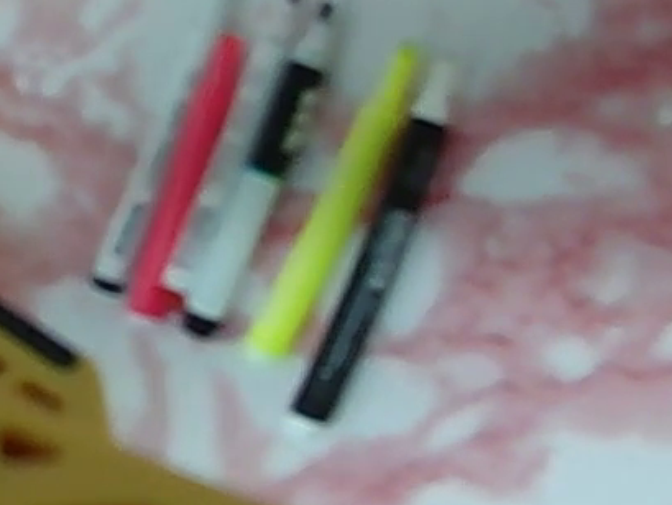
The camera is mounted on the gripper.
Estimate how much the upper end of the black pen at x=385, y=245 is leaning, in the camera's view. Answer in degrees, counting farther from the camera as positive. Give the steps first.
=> Ends: upper x=448, y=65; lower x=310, y=419
Axis, lower to upper (right, down, forward): [0.35, -0.93, 0.02]
Result: 3
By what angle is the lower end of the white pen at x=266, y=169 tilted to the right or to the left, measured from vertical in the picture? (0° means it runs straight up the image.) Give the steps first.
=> Ends: lower x=192, y=333; upper x=330, y=0
Result: left by 23°
